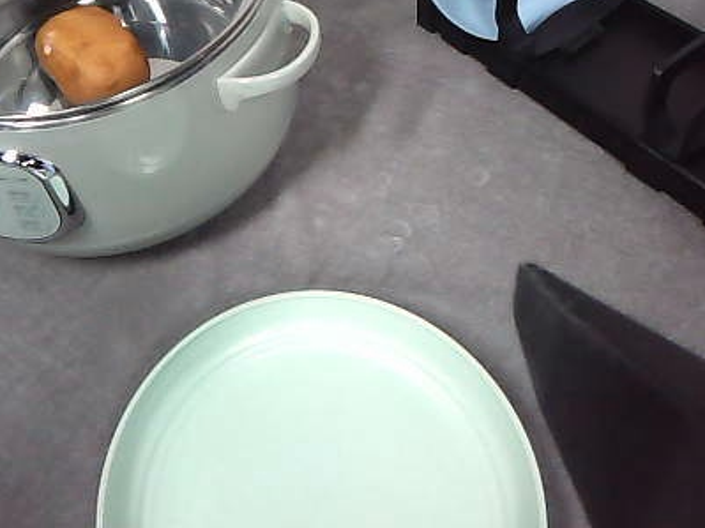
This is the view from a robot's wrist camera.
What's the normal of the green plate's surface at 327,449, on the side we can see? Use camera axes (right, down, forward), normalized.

[-0.03, -0.52, -0.86]

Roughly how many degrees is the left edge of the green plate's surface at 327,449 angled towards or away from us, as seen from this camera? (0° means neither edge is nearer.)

away by 3 deg

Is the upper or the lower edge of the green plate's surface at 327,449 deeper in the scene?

upper

